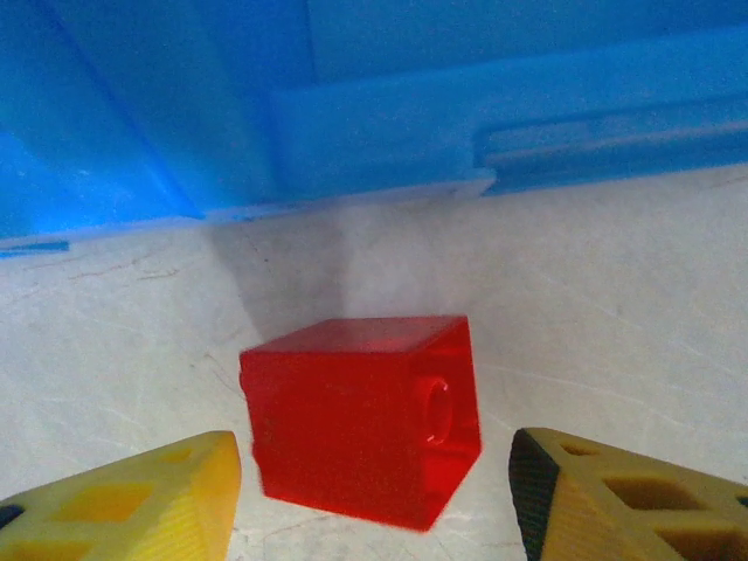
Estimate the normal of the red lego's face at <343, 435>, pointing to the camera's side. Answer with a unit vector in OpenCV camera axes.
(-0.38, 0.10, -0.92)
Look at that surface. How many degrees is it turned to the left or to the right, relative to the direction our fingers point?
To the left by 23 degrees
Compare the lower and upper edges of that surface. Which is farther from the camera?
The lower edge
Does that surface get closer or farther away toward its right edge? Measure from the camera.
Closer
